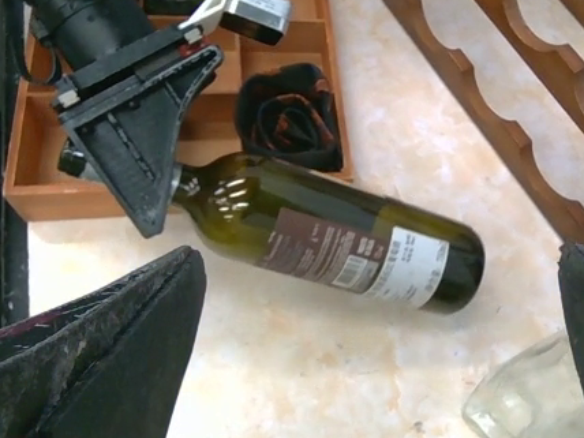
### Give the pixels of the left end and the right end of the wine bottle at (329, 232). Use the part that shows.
(171, 185) and (481, 277)

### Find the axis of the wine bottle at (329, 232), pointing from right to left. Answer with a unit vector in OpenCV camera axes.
[-0.94, -0.29, -0.20]

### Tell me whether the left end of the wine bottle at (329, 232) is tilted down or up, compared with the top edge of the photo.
Up.

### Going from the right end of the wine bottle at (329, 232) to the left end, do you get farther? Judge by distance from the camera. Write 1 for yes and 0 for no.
0

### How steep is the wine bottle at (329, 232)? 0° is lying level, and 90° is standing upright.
15°.

